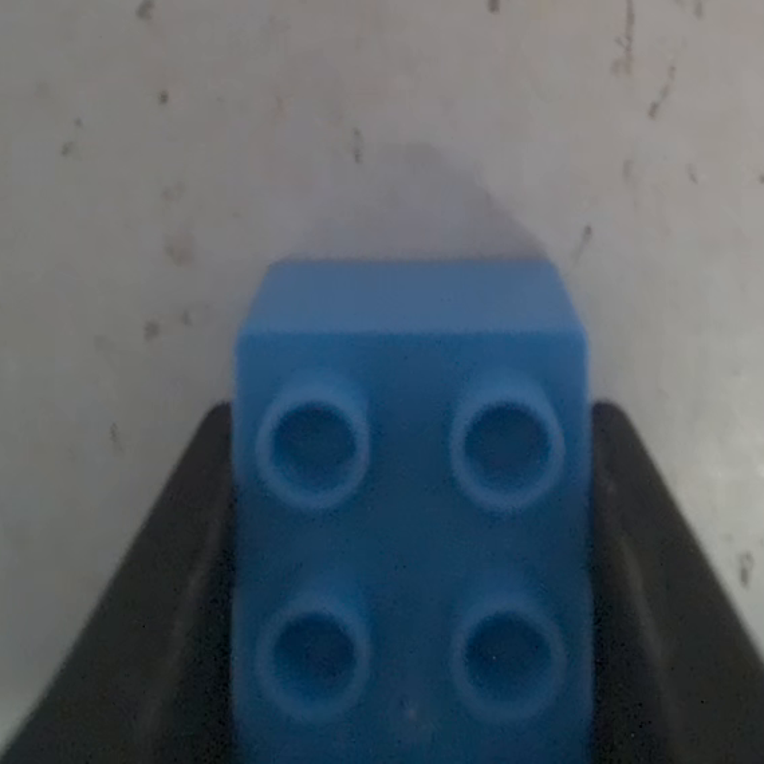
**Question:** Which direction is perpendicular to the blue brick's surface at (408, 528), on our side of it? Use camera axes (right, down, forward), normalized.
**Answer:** [-0.03, 0.35, -0.94]

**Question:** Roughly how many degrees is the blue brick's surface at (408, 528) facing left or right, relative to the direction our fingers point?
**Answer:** right by 1°

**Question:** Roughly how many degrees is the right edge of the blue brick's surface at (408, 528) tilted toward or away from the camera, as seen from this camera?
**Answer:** 0°

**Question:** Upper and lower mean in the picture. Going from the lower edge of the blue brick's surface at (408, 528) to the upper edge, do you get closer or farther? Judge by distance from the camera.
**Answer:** closer

